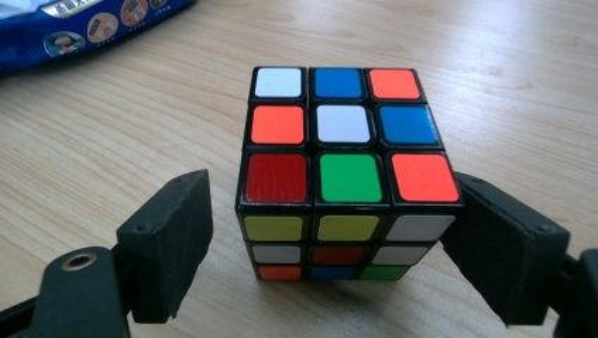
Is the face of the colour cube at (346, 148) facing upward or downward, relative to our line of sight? Up
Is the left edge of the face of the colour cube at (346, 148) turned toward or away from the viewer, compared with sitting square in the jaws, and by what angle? 1 degree toward
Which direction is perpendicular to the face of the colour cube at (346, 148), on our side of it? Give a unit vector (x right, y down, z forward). (0.03, -0.56, -0.83)
